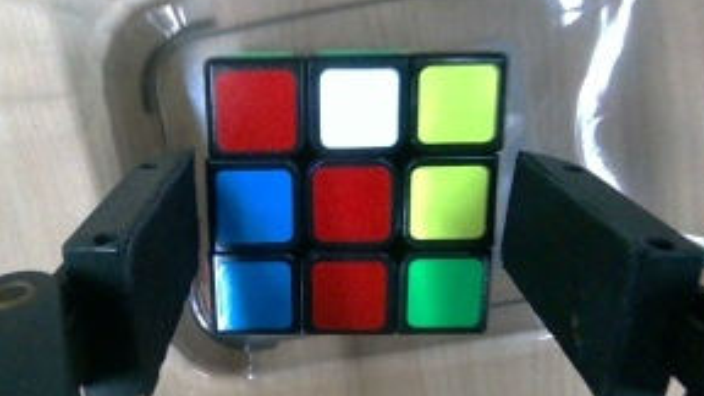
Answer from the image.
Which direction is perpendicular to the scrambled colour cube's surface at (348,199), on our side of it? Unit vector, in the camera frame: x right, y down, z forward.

[0.07, 0.24, -0.97]

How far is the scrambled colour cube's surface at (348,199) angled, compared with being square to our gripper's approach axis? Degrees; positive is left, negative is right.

2

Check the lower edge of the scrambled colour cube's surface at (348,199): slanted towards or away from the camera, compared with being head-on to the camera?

Away from the camera

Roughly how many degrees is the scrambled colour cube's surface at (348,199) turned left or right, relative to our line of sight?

4 deg right

